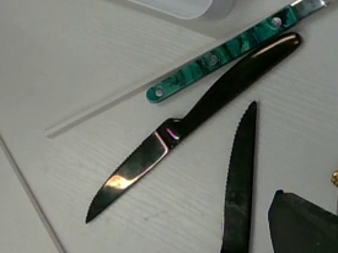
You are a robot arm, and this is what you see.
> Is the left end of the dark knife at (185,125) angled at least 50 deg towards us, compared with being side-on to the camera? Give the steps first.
Ends: left (80,214); right (295,31)
Axis, right to left (right, down, forward): (-0.68, 0.59, 0.43)
Result: no
